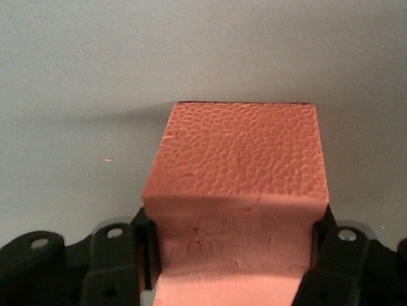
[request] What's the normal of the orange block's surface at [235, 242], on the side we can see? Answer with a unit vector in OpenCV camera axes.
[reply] [-0.10, 0.59, -0.80]
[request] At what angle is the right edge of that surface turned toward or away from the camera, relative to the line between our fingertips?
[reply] away by 1 degree
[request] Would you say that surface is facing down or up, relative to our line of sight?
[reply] down
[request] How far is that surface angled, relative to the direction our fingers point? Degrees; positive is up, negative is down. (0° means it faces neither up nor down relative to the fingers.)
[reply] -19
